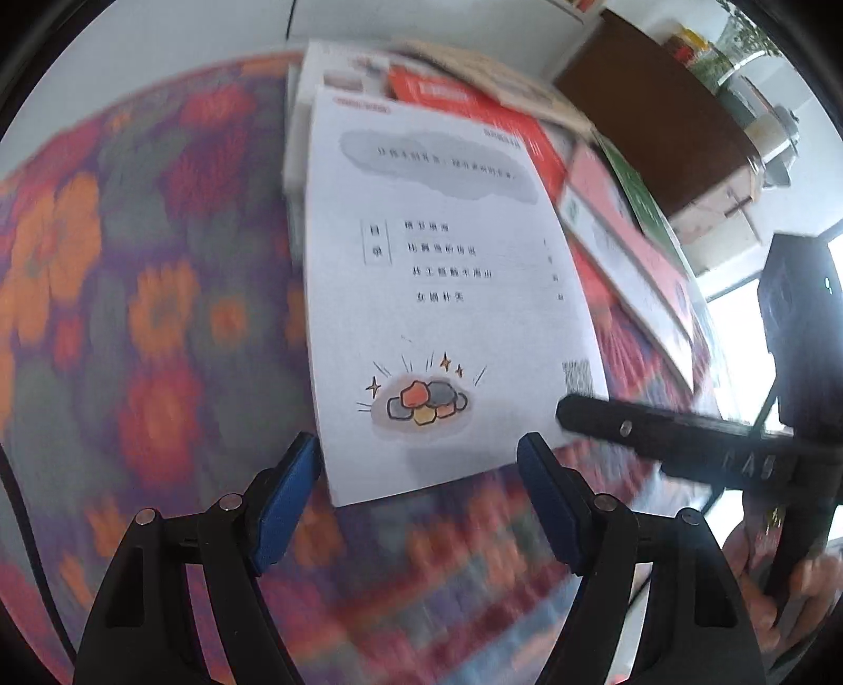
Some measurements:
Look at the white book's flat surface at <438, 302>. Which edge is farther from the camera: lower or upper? upper
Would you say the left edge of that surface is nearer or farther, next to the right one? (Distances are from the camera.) nearer
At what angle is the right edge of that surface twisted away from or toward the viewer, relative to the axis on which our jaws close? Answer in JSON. {"direction": "away", "degrees": 20}
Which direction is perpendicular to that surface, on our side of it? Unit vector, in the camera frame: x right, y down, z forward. (0.37, -0.26, -0.89)
